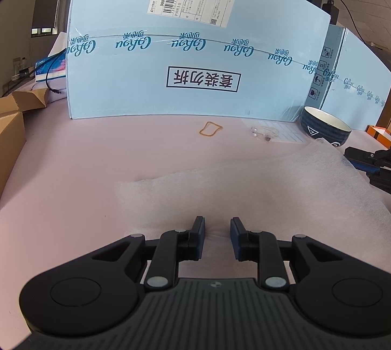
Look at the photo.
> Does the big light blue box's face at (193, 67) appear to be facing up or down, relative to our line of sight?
Down
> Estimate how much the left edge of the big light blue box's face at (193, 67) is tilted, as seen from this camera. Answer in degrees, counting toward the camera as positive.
12
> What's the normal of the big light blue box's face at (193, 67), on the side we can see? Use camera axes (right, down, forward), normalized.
x=0.23, y=0.63, z=-0.74
